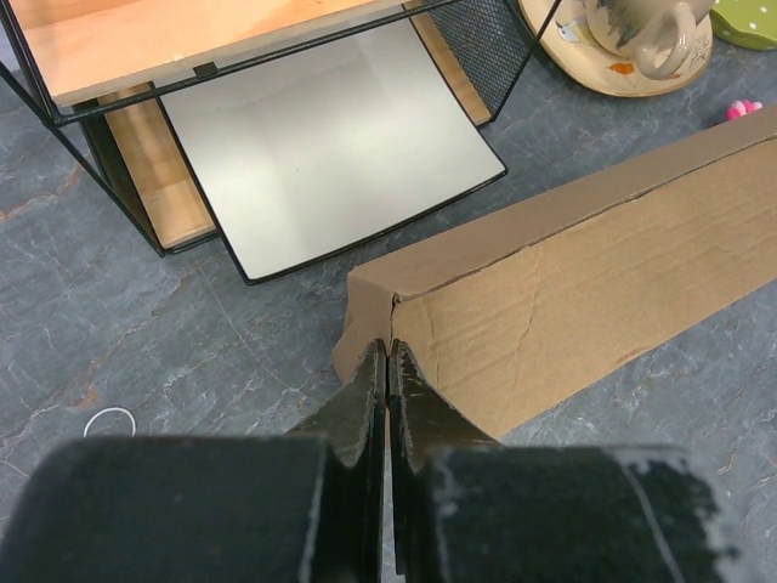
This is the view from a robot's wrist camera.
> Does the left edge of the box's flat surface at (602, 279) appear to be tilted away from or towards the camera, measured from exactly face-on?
Towards
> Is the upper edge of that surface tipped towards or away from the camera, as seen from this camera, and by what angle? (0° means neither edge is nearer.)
2° away
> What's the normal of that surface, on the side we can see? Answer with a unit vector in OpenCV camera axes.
[0.25, 0.00, -0.97]
